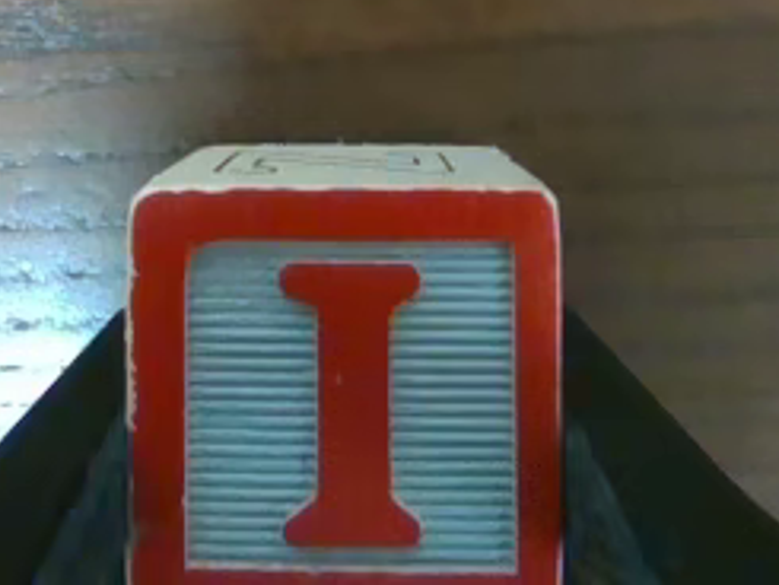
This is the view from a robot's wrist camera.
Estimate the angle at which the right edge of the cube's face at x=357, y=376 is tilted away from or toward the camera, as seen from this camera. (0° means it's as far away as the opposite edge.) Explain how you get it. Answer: Normal (right, down, forward): (0.05, 0.24, -0.97)
Result: Away from the camera by 1 degree.
